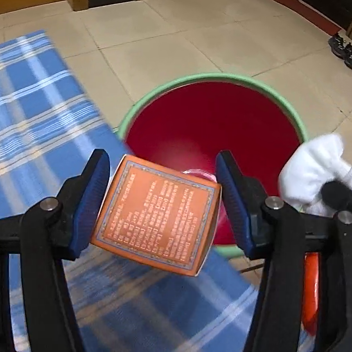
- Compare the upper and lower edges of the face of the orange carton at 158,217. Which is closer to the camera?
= the lower edge
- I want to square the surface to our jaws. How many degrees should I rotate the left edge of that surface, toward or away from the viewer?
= turn it 3 degrees away from the viewer
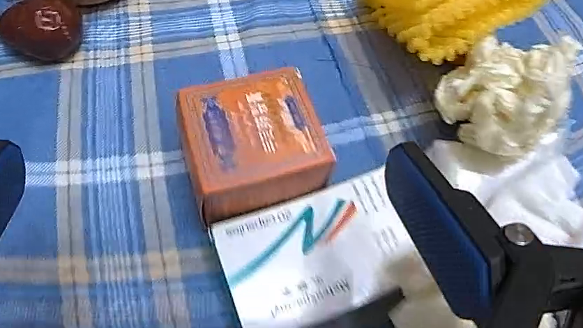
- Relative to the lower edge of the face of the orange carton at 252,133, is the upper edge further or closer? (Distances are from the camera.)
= further
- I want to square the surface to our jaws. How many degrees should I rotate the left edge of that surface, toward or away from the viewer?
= turn it 4 degrees toward the viewer
